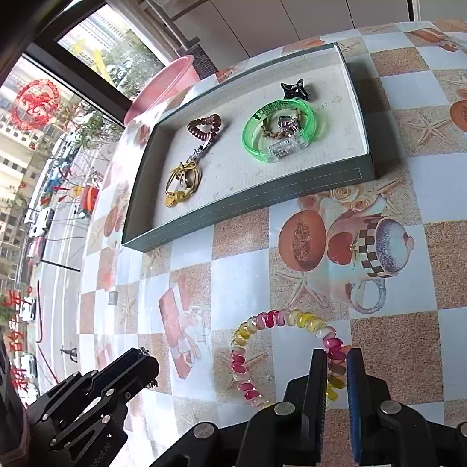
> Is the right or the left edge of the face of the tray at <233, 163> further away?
the left edge
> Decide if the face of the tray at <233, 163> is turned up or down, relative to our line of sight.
up
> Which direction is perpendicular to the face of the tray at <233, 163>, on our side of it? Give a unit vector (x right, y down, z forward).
(-0.57, -0.35, -0.74)
